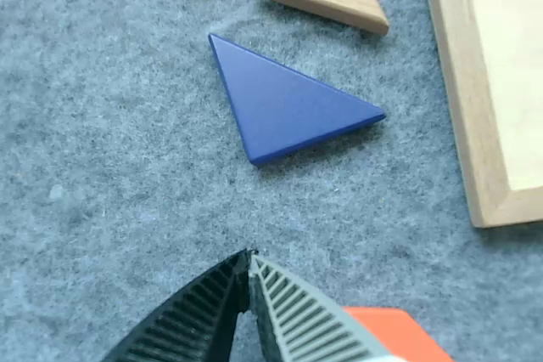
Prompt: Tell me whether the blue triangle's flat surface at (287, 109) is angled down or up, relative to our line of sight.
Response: up

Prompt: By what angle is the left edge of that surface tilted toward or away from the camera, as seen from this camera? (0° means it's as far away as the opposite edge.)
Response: away by 5 degrees

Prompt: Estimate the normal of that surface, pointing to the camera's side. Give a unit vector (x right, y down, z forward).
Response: x=-0.13, y=-0.10, z=-0.99

